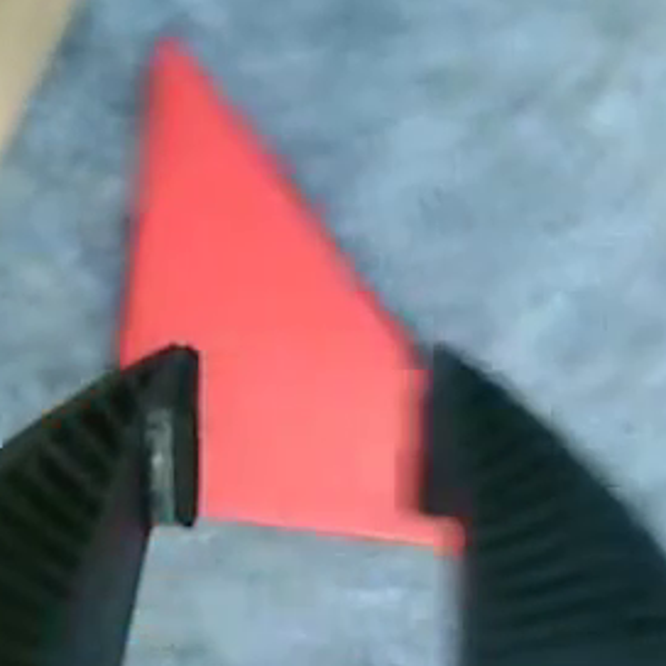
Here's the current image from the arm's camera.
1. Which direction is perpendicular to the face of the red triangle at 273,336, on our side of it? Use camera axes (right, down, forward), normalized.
[0.08, 0.44, -0.89]
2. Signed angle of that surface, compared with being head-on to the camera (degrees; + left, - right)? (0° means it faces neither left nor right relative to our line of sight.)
-2
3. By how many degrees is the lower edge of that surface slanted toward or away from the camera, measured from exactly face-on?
26° away from the camera
